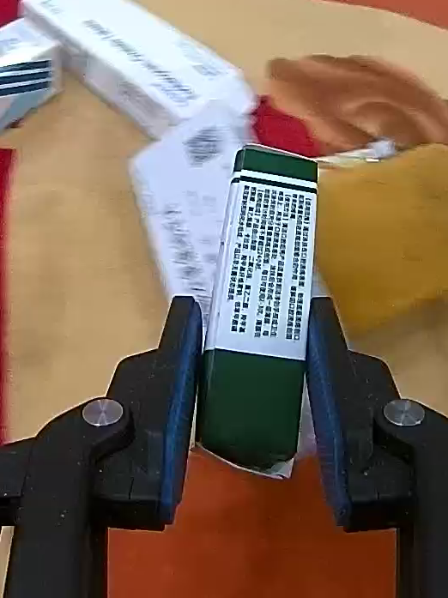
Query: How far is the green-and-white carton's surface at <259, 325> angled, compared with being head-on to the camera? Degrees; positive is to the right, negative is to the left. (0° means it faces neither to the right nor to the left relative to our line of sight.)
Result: 12
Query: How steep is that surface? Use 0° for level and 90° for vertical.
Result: 8 degrees
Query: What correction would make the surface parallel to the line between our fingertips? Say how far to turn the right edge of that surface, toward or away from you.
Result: Turn it 10 degrees toward me
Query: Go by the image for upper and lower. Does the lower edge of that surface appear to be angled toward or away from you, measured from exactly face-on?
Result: Toward me
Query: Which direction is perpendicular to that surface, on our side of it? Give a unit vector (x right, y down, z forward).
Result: [0.14, -0.28, -0.95]
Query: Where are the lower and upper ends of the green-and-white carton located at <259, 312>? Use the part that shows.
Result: <245, 476> and <272, 146>
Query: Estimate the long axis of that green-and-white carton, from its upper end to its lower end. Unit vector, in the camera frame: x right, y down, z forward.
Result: [-0.10, 0.95, -0.29]
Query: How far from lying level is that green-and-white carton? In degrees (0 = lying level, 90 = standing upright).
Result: 6 degrees
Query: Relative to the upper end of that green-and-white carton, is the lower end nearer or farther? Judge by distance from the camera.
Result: Nearer
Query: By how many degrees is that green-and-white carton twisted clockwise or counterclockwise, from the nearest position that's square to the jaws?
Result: 7 degrees clockwise
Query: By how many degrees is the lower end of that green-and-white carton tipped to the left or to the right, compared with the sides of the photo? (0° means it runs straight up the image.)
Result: 5 degrees to the left
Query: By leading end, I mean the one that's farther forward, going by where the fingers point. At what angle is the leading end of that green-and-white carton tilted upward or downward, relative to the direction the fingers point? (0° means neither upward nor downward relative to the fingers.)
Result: 45 degrees upward
